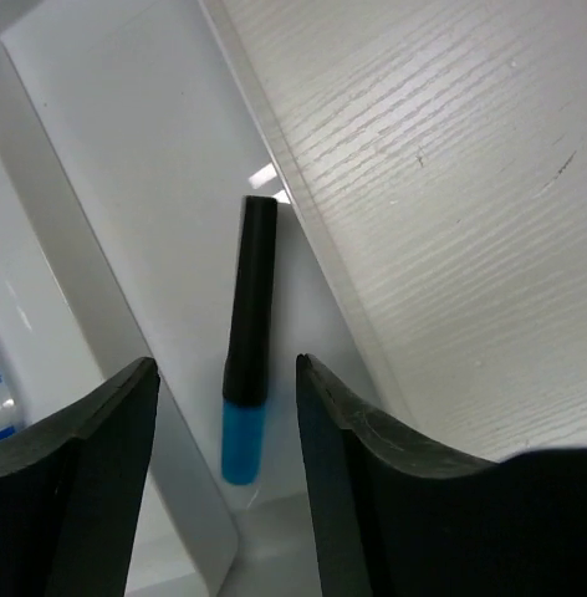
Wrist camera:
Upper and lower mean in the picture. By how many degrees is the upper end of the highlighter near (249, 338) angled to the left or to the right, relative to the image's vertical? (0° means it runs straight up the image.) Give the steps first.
Ends: upper (261, 197); lower (236, 484)
Result: 5 degrees right.
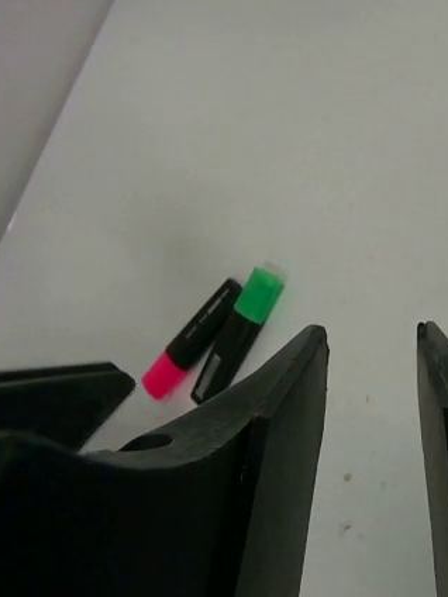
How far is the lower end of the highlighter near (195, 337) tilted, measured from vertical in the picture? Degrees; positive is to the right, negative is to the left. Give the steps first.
Ends: lower (150, 395); upper (237, 282)
Result: -38
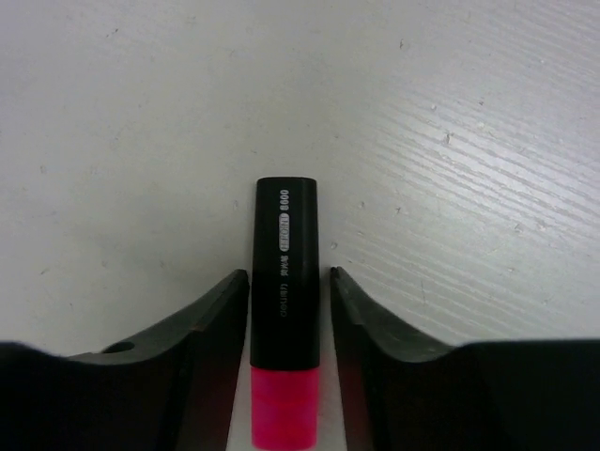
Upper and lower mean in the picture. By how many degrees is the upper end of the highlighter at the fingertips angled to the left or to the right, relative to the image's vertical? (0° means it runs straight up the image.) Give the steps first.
Ends: upper (284, 178); lower (285, 450)
Result: 0 degrees.
